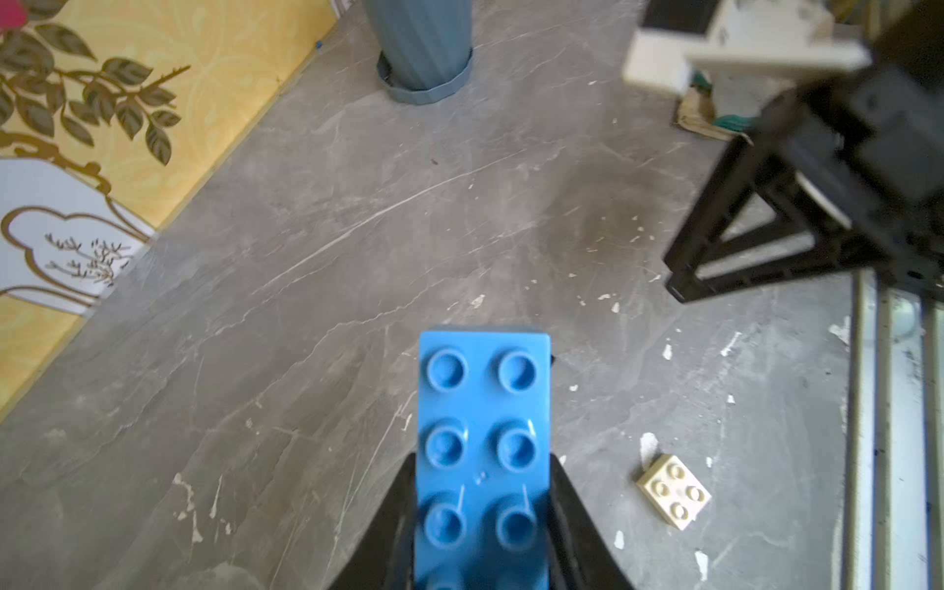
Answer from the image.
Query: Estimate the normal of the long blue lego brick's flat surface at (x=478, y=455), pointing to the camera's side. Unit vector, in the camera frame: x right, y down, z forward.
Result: x=-0.02, y=-0.06, z=-1.00
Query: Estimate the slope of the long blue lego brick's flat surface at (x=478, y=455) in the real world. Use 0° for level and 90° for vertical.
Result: 21 deg
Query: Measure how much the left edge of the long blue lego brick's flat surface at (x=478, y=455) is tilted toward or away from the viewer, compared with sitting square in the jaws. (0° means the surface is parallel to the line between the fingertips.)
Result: 1 deg away
